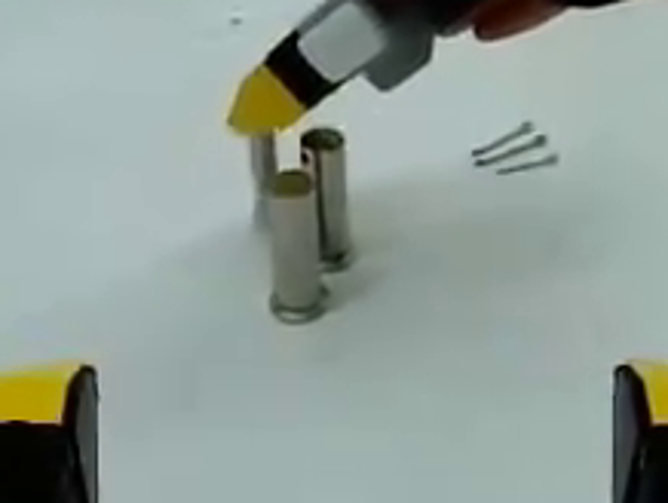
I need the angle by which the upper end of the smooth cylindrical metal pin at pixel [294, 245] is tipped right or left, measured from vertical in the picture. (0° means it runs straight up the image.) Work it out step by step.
Ends: upper [289, 170]; lower [300, 321]
Result: 4° left
